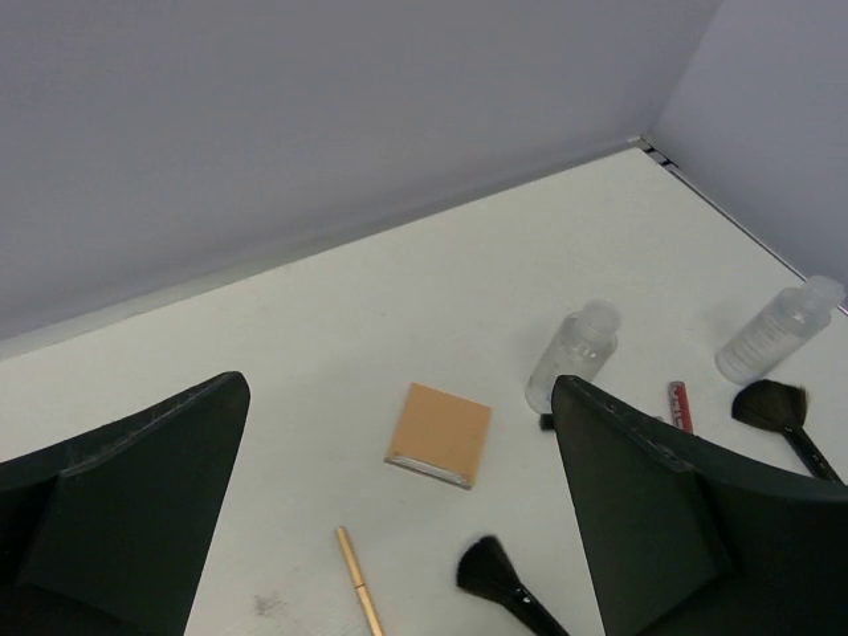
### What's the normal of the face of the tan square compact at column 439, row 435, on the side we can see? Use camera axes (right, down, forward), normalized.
x=0.15, y=-0.59, z=-0.80

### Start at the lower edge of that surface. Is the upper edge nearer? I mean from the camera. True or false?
false

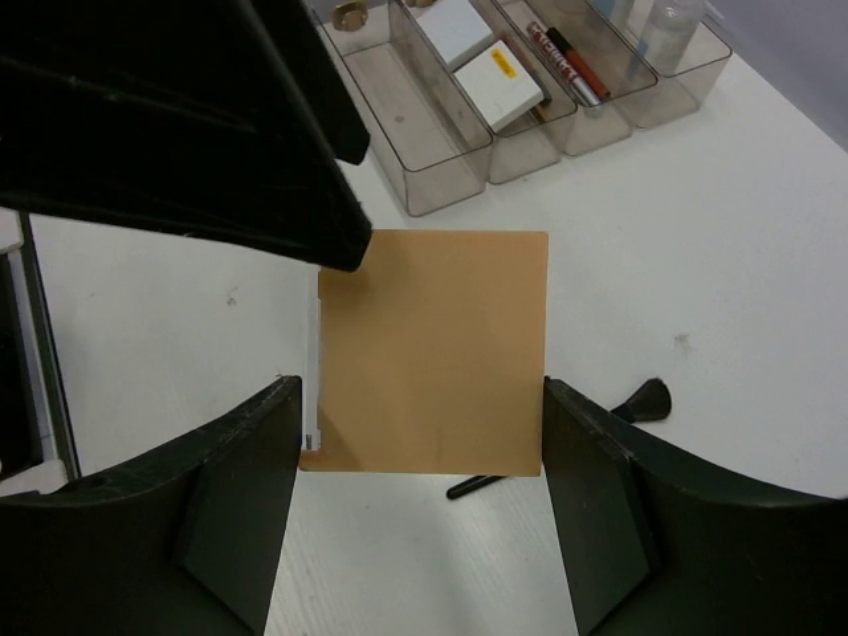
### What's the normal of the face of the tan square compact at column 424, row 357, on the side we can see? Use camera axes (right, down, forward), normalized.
x=-0.07, y=0.07, z=-0.99

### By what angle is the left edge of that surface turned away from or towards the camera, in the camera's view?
4 degrees away

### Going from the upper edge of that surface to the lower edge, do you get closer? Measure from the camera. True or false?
false

